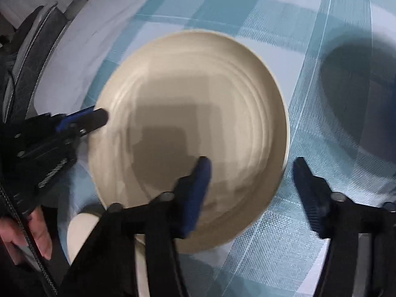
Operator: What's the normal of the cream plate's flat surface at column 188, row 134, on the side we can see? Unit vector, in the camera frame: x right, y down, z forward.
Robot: [-0.35, -0.10, -0.93]
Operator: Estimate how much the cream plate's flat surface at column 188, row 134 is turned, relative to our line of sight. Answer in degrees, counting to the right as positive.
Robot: -24
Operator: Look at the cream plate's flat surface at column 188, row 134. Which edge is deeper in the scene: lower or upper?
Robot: Upper.
